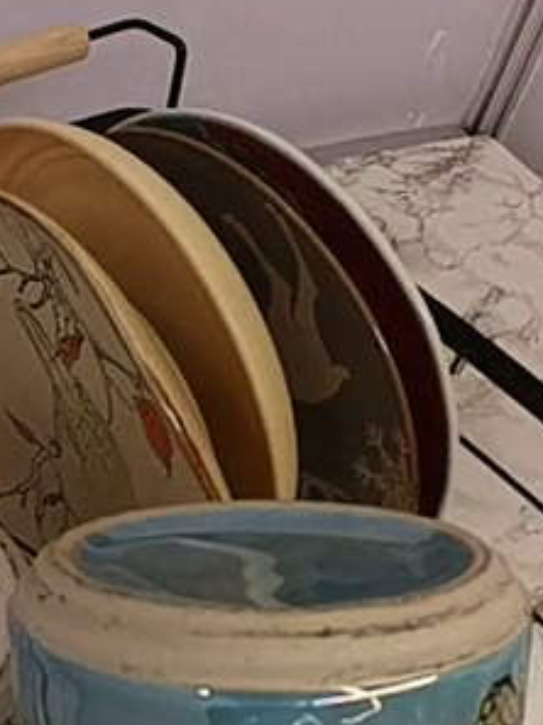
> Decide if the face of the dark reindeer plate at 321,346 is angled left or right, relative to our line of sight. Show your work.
Normal (right, down, forward): (-0.64, 0.43, -0.64)
Result: left
